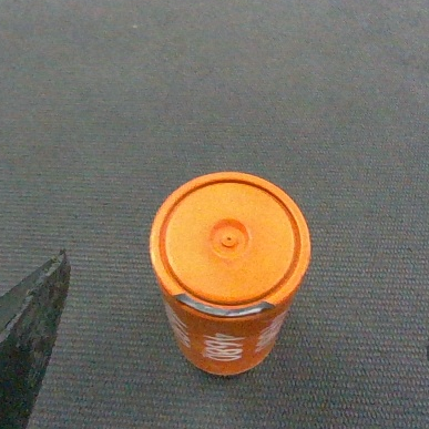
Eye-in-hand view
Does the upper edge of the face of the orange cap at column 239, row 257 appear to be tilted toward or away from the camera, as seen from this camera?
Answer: Away
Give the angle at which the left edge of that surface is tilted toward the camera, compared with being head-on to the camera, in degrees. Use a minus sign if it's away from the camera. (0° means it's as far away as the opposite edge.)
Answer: 3
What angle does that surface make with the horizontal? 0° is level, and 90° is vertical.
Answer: 2 degrees
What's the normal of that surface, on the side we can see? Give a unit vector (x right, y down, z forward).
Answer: x=0.00, y=-0.53, z=-0.85
